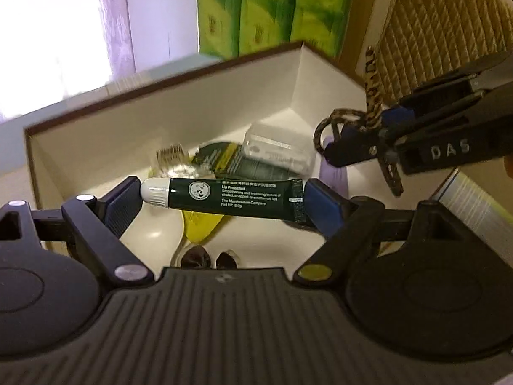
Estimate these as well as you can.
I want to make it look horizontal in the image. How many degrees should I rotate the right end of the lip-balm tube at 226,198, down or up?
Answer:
turn it 4 degrees up
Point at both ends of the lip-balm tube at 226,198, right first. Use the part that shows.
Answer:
313,202 and 139,189
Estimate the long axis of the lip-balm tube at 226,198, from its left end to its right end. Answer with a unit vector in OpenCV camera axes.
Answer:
x=0.99, y=0.07, z=0.13
